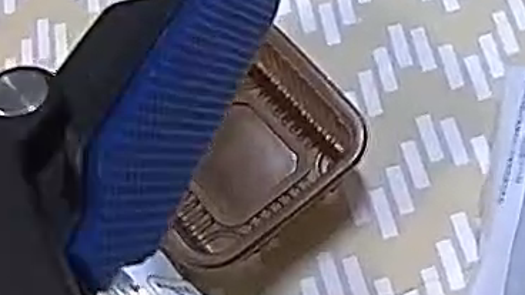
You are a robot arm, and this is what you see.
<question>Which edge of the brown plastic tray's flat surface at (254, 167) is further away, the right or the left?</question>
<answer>Left</answer>
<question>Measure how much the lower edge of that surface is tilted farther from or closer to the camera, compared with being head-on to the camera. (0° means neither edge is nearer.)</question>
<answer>Closer by 19 degrees</answer>
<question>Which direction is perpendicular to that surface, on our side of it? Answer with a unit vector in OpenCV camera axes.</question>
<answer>(-0.20, -0.33, -0.92)</answer>
